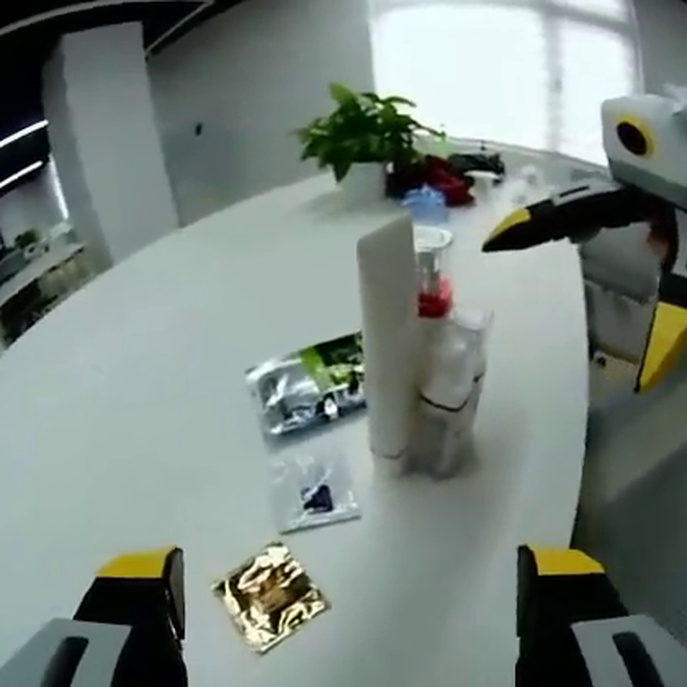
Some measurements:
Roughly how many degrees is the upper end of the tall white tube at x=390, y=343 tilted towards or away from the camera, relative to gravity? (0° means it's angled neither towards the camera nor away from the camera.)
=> Away by 3°
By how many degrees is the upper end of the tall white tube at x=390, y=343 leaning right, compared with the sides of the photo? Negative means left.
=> -1
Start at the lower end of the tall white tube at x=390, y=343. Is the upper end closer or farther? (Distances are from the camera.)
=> Closer
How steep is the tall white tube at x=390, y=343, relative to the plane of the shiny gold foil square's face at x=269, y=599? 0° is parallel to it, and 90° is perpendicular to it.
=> 87°
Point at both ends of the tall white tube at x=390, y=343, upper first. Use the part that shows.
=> x=385, y=215 and x=389, y=473
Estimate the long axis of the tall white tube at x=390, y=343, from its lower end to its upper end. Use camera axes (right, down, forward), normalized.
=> [-0.09, -0.83, -0.55]
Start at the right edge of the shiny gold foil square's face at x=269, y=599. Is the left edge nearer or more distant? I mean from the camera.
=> More distant
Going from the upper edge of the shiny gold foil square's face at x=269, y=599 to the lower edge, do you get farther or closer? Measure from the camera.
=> Closer
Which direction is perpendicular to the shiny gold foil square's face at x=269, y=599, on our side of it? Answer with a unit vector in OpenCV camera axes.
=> [-0.10, -0.81, -0.59]
